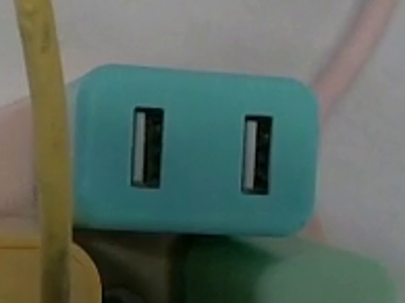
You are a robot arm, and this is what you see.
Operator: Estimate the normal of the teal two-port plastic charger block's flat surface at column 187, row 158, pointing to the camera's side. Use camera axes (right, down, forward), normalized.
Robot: (0.30, 0.01, -0.95)
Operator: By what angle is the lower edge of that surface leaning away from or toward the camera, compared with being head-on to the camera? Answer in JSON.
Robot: {"direction": "away", "degrees": 1}
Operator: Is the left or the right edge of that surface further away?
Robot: Right.
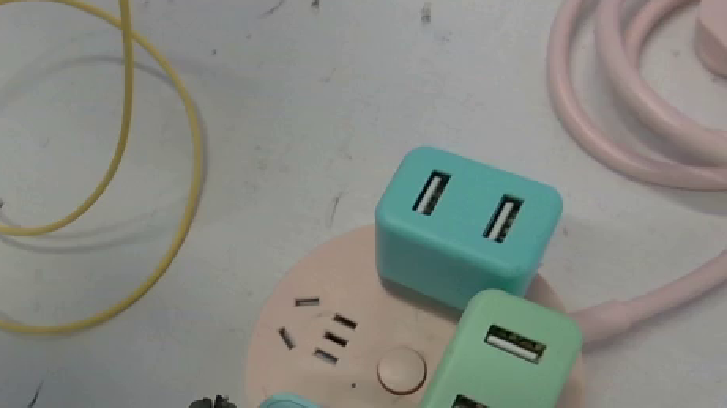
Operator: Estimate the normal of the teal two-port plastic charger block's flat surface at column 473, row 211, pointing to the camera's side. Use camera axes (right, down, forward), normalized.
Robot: (-0.06, -0.49, -0.87)
